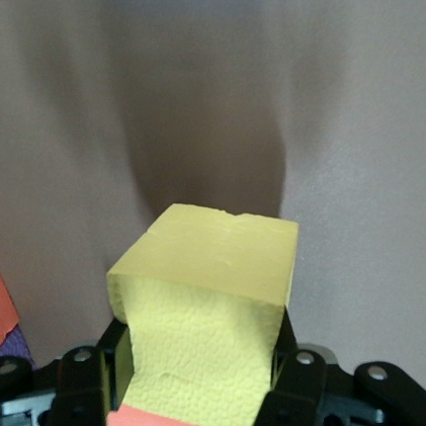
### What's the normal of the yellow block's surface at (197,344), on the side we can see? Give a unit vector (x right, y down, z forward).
[-0.23, 0.40, -0.89]

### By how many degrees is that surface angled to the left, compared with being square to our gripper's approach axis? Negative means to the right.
12

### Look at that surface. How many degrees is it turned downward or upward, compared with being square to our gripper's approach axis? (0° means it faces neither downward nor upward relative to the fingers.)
15 deg downward

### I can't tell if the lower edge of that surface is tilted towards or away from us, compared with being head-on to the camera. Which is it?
away from us

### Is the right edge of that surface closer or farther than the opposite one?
closer

